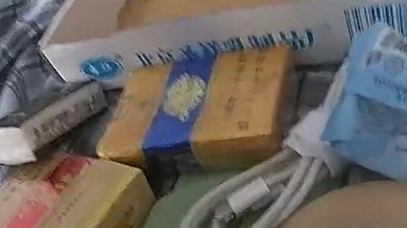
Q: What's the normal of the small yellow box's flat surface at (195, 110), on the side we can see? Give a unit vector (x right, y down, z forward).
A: x=-0.44, y=-0.64, z=-0.63
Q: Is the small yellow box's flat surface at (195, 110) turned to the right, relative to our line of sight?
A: no
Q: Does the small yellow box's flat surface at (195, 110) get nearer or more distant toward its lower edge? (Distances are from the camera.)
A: nearer
